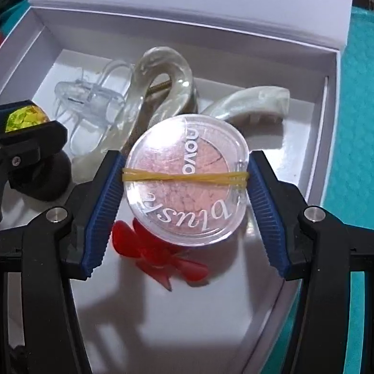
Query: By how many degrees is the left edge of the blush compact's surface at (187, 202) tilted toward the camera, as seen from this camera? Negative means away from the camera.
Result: -1
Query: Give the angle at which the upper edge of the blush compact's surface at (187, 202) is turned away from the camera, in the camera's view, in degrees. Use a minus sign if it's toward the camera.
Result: 6
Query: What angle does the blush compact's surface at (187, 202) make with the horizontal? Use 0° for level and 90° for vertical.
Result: 10°
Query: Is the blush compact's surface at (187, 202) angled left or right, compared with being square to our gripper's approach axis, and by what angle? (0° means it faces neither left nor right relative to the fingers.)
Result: left by 3°
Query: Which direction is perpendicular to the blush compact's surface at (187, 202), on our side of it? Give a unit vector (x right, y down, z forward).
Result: x=-0.02, y=-0.16, z=-0.99
